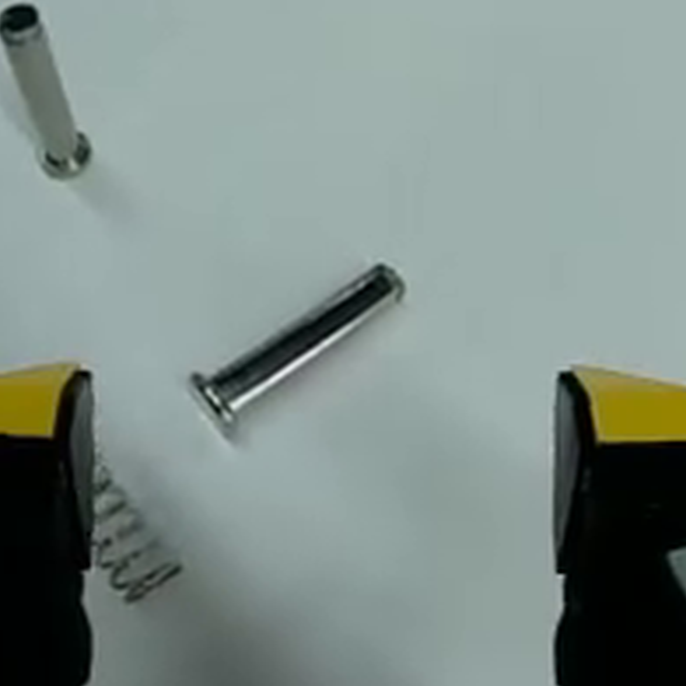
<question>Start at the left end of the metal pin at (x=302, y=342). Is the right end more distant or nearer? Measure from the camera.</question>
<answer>More distant</answer>
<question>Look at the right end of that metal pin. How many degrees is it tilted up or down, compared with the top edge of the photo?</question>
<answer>Up by 35°</answer>
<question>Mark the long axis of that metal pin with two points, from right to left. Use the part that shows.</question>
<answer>(x=396, y=272) and (x=205, y=408)</answer>
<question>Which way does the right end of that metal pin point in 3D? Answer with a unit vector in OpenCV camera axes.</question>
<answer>[0.77, -0.59, 0.24]</answer>
